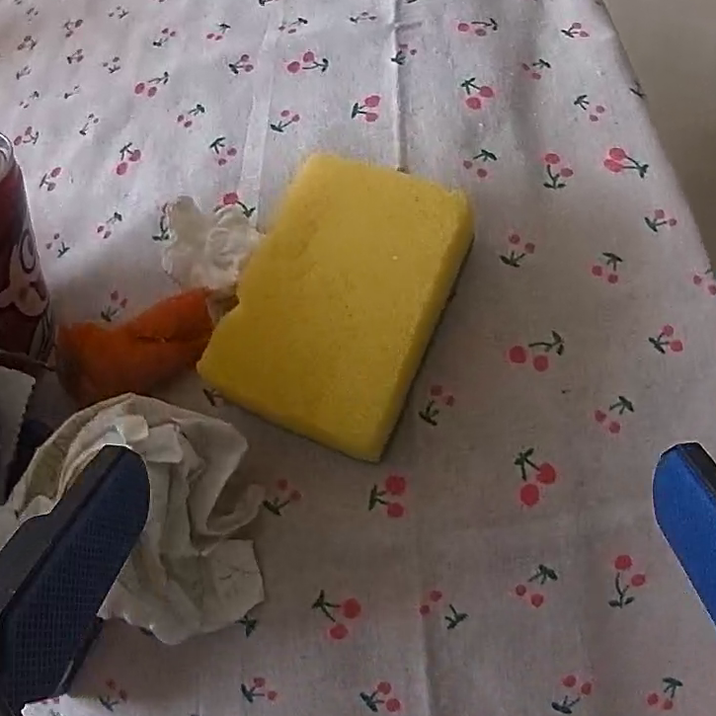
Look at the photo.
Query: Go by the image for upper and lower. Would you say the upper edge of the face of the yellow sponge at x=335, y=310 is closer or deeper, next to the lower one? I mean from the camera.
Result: Deeper.
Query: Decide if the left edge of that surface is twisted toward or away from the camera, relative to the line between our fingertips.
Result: Away.
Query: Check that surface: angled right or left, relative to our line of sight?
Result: Left.
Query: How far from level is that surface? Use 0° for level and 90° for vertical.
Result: 3 degrees.
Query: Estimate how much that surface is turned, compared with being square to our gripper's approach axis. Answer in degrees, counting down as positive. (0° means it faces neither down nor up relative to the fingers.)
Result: -37
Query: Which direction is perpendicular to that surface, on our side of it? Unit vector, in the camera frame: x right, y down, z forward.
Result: [-0.23, -0.25, -0.94]
